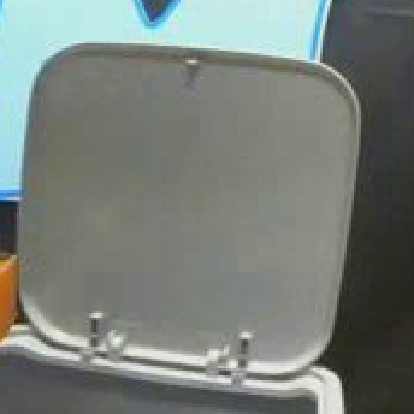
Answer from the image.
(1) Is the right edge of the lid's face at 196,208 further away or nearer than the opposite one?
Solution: nearer
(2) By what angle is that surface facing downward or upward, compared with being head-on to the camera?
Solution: 10° downward
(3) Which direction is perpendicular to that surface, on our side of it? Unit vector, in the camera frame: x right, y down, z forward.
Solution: (-0.23, 0.17, -0.96)
